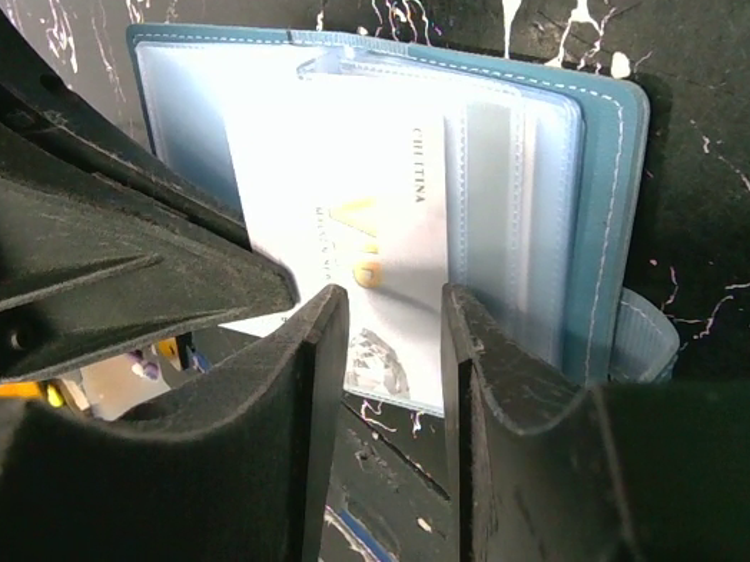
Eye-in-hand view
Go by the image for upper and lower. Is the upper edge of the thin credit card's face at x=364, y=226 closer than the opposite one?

yes

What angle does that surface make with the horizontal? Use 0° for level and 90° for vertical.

21°

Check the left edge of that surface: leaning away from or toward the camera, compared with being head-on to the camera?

away from the camera

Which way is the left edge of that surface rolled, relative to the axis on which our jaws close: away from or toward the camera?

away from the camera

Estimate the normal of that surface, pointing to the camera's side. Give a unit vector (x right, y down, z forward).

(-0.48, 0.49, -0.73)

